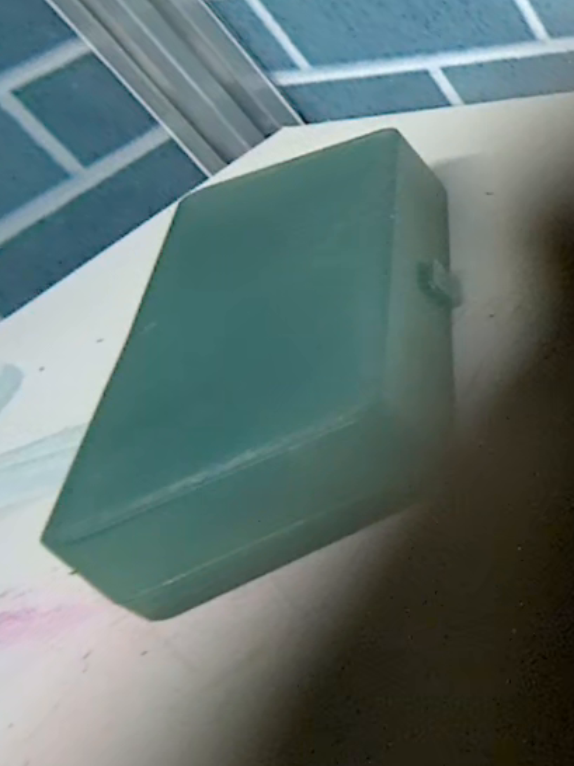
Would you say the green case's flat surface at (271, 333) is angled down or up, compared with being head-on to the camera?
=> Up
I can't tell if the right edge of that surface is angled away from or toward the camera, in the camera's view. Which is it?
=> Toward
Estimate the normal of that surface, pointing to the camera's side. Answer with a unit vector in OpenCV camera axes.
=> [-0.54, -0.74, -0.40]
